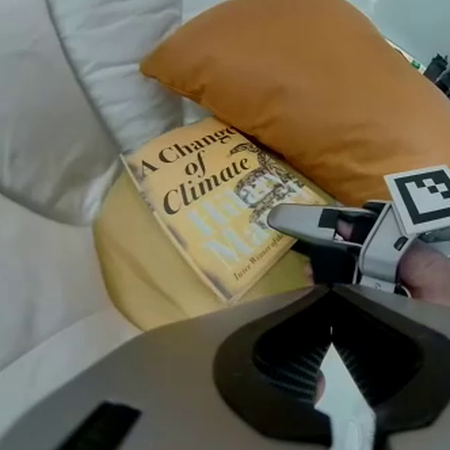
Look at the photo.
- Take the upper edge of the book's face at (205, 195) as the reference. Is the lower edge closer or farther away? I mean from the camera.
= closer
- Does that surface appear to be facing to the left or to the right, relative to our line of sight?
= left
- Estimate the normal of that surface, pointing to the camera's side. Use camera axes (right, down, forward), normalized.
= [-0.10, -0.36, -0.93]
